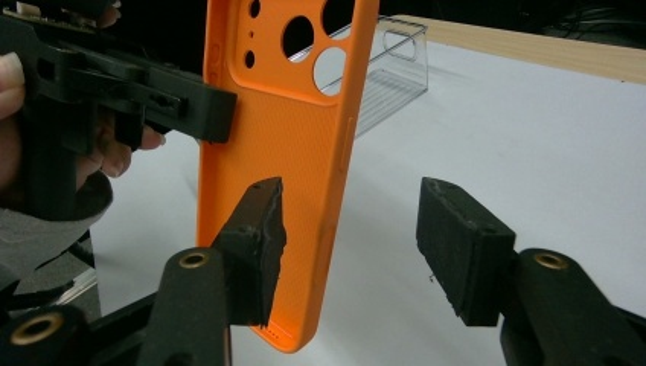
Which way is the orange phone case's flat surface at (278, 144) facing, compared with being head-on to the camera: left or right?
Left
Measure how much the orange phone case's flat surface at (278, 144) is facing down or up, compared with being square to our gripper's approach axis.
8 degrees up
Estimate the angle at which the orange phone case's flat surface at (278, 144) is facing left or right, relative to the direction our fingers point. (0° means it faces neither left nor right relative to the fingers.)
33 degrees left
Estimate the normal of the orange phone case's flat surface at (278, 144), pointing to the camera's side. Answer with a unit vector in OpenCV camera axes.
[-0.53, 0.14, -0.83]
